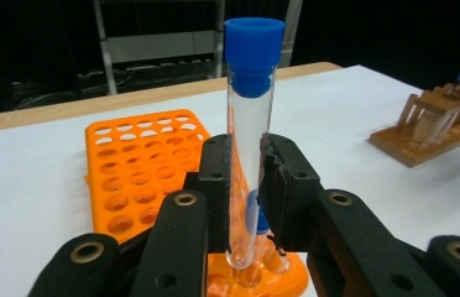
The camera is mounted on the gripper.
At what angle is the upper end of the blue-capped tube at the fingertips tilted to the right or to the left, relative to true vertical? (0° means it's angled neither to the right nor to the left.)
4 degrees to the left

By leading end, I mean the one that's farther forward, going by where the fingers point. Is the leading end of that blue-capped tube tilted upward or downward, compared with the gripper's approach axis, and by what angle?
75 degrees downward

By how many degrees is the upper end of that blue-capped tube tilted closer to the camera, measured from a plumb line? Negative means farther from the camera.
-3

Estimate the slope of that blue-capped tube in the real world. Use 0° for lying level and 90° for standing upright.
85 degrees

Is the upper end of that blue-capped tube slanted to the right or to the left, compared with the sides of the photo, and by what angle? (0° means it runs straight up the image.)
3 degrees to the right

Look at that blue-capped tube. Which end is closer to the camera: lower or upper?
the upper end

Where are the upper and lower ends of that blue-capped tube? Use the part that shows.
x=252, y=18 and x=240, y=269

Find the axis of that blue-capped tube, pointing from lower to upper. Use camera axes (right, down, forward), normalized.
(0.01, -0.84, -0.54)

